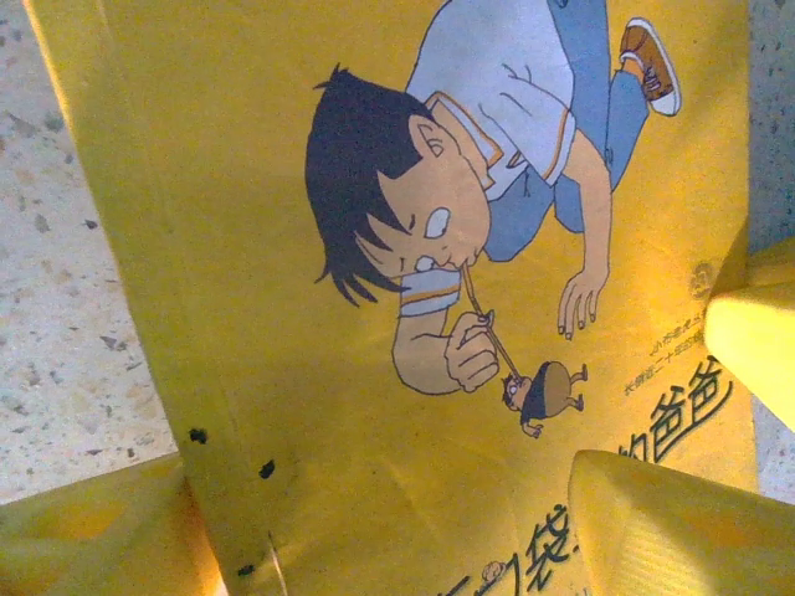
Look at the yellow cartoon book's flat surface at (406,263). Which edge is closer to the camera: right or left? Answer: left
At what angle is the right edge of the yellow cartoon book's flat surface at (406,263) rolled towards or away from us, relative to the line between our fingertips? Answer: 29 degrees away
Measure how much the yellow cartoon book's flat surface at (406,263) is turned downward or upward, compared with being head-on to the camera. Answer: 2 degrees down
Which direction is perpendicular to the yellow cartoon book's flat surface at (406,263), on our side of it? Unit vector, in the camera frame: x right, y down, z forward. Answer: x=0.47, y=0.10, z=-0.88
